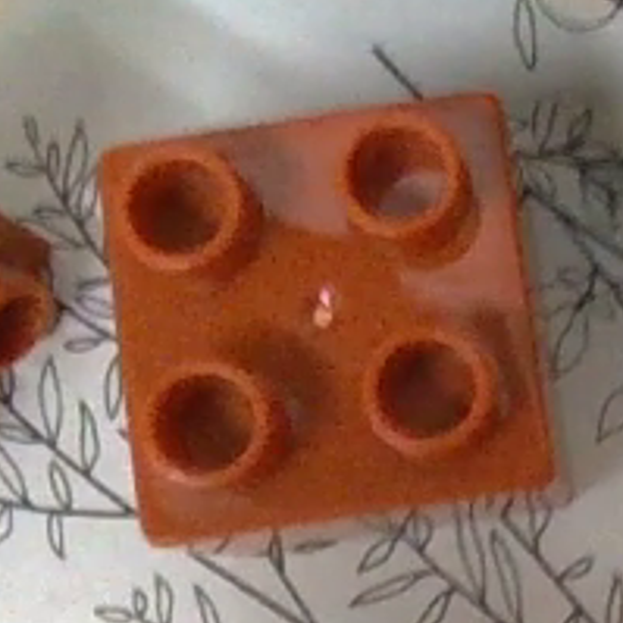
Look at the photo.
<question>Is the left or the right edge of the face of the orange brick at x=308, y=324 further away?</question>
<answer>Left</answer>
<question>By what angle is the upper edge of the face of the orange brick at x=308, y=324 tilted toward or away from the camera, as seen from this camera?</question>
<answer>Away by 11 deg</answer>
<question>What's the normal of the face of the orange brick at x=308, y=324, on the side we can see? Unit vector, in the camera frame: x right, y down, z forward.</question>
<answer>[-0.26, -0.19, -0.95]</answer>
